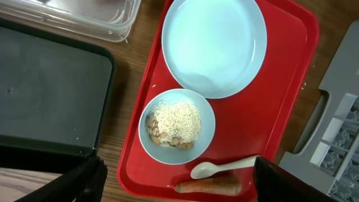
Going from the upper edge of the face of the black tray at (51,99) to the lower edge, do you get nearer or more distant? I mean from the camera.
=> more distant
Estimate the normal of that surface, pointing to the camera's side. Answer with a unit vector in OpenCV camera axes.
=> x=0.24, y=0.17, z=-0.96
